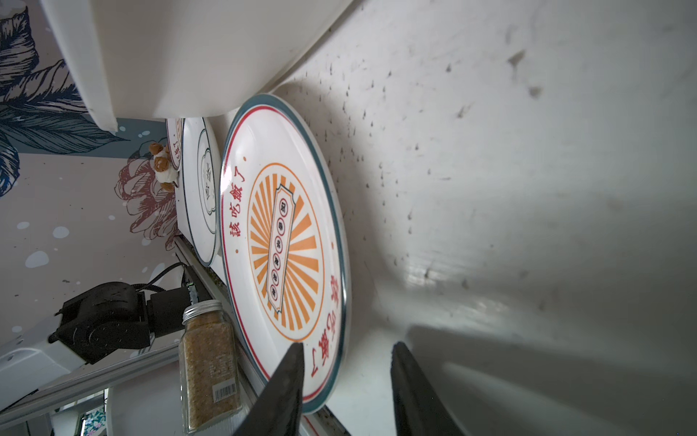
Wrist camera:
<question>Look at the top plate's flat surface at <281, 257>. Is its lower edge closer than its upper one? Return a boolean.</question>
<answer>false</answer>
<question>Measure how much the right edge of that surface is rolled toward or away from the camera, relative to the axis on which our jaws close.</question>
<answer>48 degrees toward</answer>
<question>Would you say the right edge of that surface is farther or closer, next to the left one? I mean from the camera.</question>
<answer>closer</answer>
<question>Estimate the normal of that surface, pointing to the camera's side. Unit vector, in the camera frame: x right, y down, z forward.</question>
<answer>x=-0.73, y=0.11, z=-0.67</answer>
